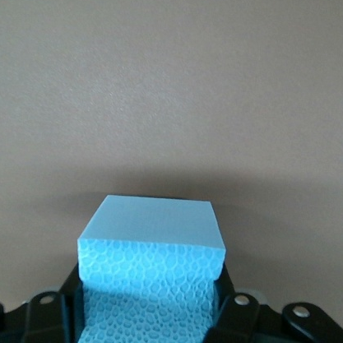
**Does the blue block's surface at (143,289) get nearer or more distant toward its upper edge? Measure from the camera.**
nearer

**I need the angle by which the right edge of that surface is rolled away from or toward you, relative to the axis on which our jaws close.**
away by 1 deg

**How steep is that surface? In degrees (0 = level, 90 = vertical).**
8 deg

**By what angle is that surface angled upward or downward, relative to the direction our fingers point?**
down by 5 deg

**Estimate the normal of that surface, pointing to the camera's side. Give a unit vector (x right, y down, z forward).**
x=0.01, y=0.25, z=-0.97

